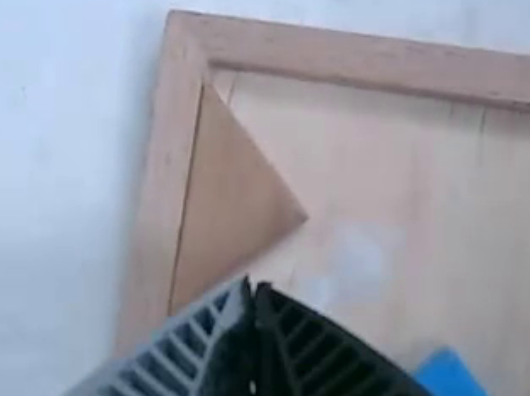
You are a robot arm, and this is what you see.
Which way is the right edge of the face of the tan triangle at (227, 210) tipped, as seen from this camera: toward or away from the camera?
toward
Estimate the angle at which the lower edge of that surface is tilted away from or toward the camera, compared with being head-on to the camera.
3° toward
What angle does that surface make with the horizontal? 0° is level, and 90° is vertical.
1°
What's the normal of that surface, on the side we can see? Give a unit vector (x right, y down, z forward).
(-0.14, -0.06, -0.99)
